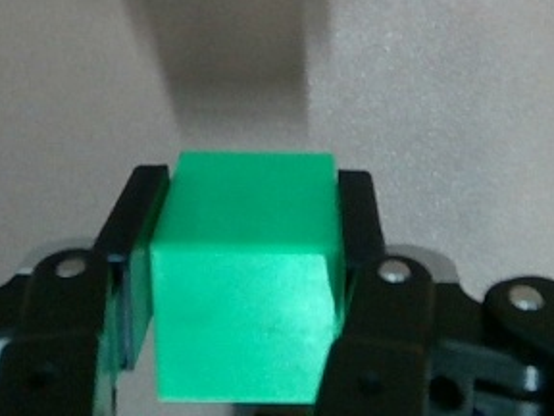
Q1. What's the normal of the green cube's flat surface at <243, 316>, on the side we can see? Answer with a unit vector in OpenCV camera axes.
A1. [-0.02, 0.46, -0.89]

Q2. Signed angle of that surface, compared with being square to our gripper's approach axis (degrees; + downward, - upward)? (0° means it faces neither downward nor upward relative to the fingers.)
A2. 4

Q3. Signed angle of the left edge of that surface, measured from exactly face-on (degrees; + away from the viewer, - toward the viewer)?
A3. 4

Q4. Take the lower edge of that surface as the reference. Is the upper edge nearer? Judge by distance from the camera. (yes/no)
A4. Yes

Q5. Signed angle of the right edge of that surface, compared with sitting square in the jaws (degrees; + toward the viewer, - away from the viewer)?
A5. 0

